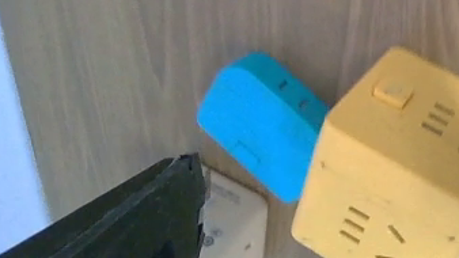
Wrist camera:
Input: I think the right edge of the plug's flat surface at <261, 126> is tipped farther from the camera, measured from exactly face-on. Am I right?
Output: no
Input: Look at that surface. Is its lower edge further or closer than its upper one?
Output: further
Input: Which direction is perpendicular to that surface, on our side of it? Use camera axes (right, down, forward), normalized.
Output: (-0.60, 0.53, -0.60)
